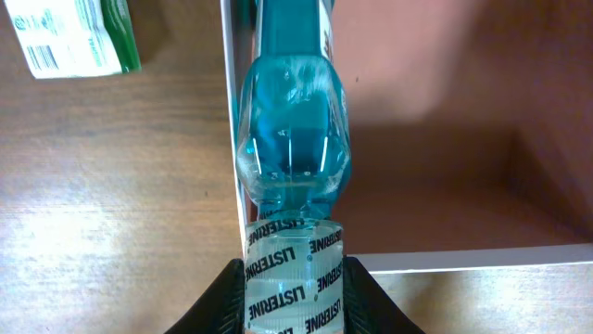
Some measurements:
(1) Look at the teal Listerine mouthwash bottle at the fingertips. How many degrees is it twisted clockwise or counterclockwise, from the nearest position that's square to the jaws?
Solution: 1 deg CCW
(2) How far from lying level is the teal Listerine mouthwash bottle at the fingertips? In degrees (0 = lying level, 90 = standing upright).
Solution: 31 deg
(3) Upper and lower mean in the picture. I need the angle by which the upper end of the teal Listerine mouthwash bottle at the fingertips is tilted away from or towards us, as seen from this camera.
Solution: 11 deg away
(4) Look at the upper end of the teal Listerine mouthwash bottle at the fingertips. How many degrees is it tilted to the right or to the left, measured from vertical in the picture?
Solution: 0 deg
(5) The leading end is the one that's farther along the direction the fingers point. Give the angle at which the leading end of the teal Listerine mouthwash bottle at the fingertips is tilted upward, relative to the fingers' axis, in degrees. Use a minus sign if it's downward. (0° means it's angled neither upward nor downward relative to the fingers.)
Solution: 56
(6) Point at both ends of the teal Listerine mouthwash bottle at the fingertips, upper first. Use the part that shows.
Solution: (x=294, y=0) and (x=293, y=333)
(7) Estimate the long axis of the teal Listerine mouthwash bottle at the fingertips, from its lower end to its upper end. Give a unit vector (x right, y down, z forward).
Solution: (0.00, -0.99, 0.14)
